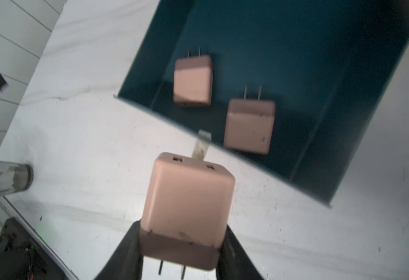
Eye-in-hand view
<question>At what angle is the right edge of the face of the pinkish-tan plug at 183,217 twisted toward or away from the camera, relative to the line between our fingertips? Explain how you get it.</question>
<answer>Normal (right, down, forward): (0.12, -0.10, -0.99)
Line between the fingertips: (0.99, 0.01, 0.15)
Result: 2 degrees toward</answer>
